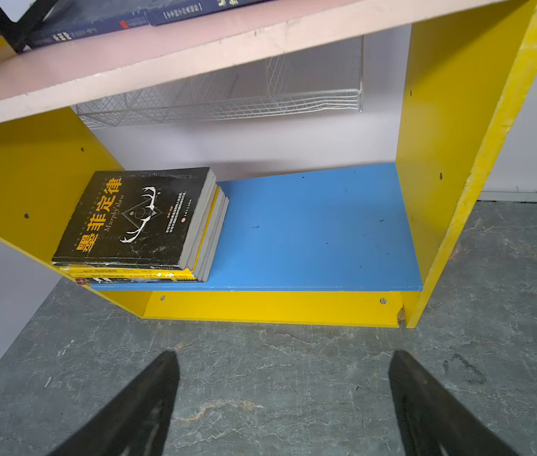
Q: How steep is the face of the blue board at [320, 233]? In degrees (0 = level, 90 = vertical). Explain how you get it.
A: Normal (right, down, forward): (-0.27, -0.57, -0.77)
Up: (-0.28, -0.59, -0.76)
Result: 1 deg.
